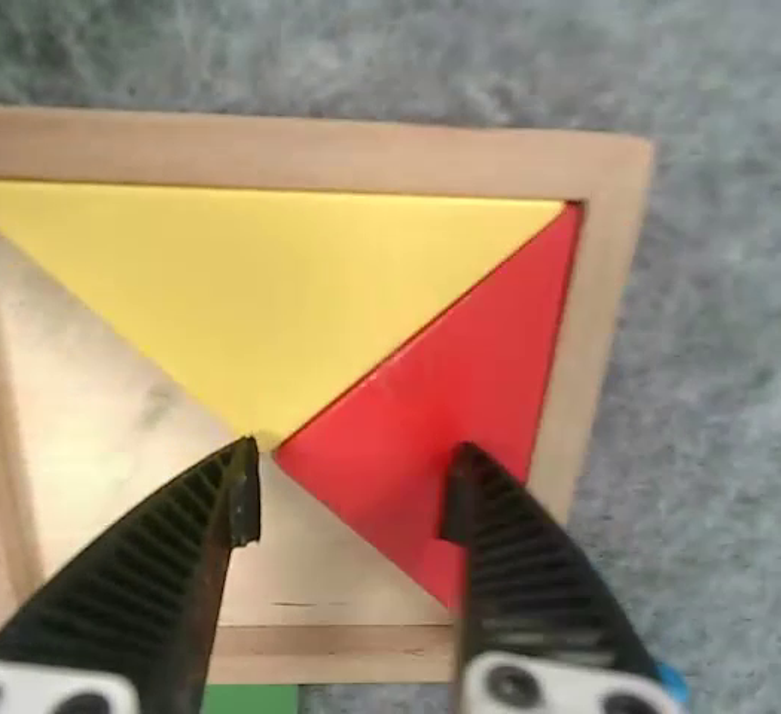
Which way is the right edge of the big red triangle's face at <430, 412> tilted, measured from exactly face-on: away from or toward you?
away from me

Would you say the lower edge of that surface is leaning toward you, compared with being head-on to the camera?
no

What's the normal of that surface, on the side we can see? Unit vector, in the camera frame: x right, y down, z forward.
(0.22, 0.43, -0.87)

